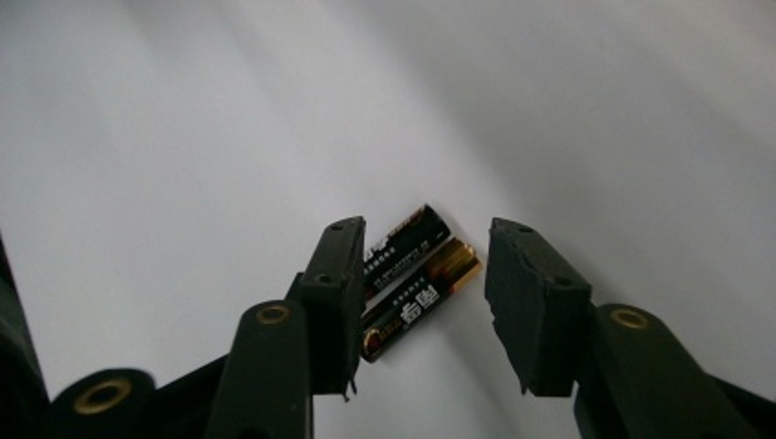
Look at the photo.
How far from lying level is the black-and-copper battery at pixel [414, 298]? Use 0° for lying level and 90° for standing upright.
1 degree.
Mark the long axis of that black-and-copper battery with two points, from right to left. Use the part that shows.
[472, 248] and [356, 349]
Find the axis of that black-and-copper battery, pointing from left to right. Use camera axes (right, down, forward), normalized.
(0.76, -0.65, 0.04)
